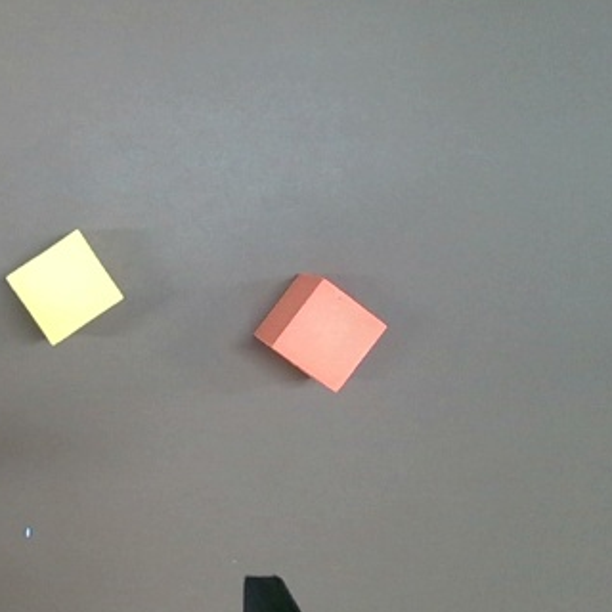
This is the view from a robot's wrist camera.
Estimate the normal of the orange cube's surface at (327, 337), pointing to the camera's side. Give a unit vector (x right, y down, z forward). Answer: x=0.33, y=0.10, z=-0.94
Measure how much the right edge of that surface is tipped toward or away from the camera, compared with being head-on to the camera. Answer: 21 deg away from the camera.
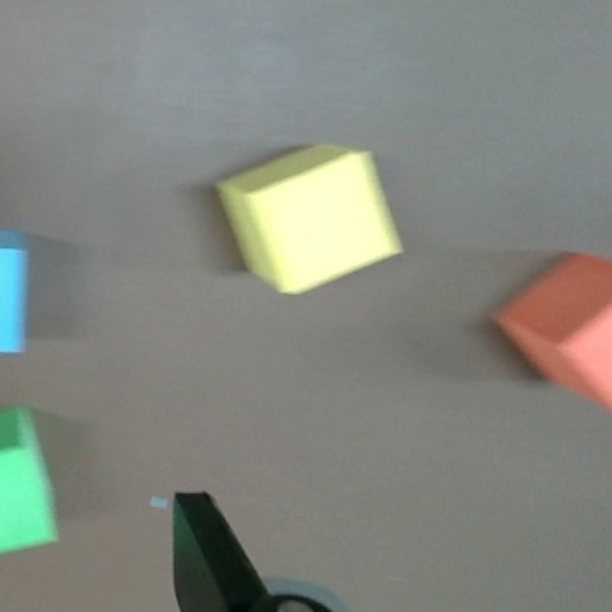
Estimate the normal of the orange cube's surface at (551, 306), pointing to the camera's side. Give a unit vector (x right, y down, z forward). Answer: x=-0.55, y=-0.68, z=-0.48
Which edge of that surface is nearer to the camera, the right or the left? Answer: The right edge.
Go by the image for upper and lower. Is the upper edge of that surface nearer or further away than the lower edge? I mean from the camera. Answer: Further away.
